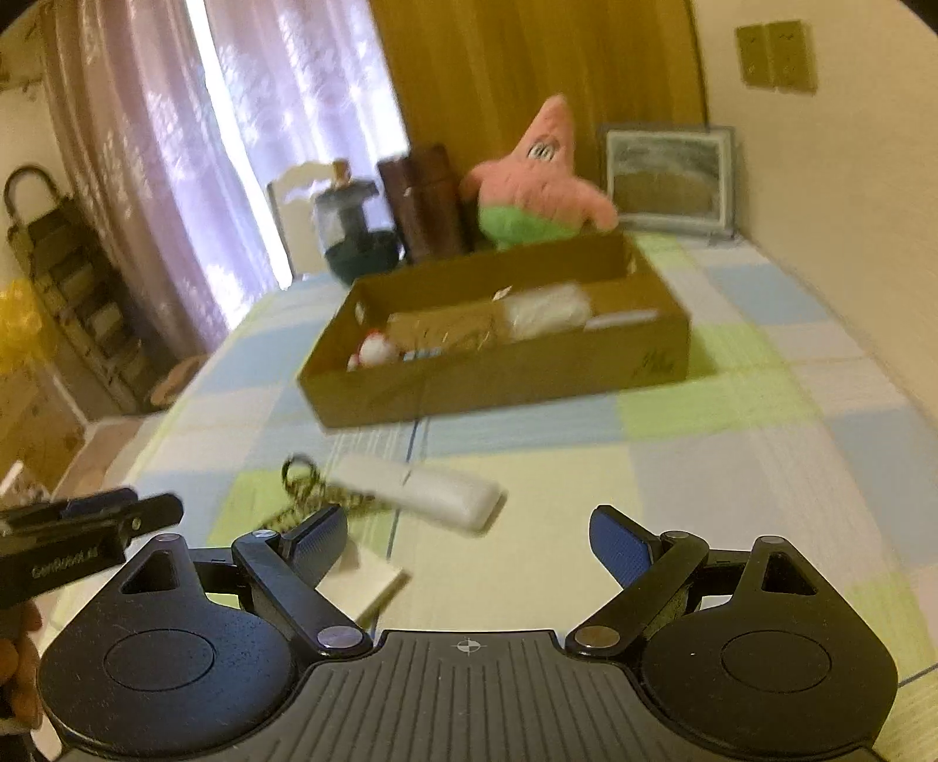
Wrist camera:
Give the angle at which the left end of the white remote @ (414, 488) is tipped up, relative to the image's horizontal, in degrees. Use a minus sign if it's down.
18

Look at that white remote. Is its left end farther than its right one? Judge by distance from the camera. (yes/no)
yes

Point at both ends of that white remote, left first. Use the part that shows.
(332, 460) and (496, 514)

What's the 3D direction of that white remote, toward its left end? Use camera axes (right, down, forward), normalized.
(-0.84, -0.12, 0.53)

